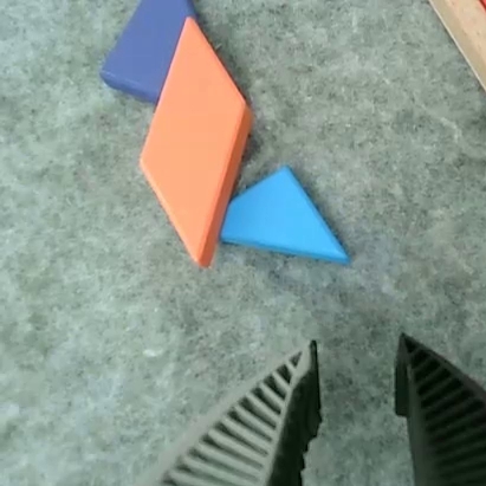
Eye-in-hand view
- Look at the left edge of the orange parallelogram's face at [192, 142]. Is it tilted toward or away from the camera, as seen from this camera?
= Away.
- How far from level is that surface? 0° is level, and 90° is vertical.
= 2 degrees.
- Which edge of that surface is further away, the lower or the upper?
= Upper.
